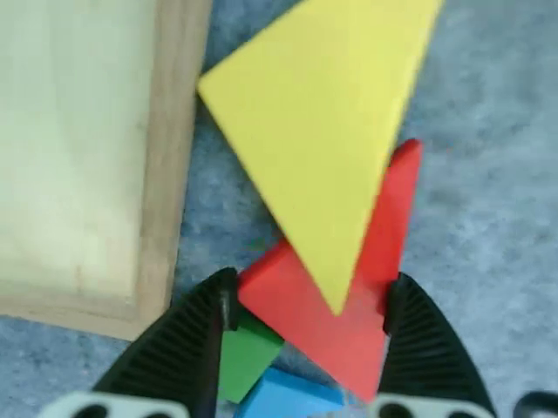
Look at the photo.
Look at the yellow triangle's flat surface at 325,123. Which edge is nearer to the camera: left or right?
the right edge
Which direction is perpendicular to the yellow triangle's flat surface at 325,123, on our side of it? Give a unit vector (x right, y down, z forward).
(-0.26, 0.24, -0.94)
